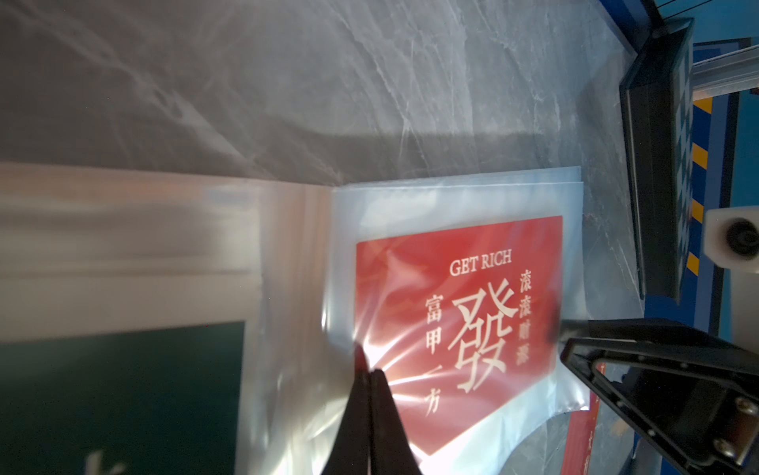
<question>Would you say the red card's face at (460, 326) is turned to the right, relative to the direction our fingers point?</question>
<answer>Yes.</answer>
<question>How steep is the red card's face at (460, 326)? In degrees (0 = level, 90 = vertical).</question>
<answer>5 degrees.</answer>
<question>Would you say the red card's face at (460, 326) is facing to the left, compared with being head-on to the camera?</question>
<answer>No.</answer>
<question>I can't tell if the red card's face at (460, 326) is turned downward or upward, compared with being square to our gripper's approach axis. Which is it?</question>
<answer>Up.</answer>
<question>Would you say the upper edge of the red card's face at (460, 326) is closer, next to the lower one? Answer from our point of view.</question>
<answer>Yes.</answer>
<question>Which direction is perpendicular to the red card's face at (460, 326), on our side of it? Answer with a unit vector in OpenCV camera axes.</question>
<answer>x=0.54, y=0.09, z=-0.84</answer>
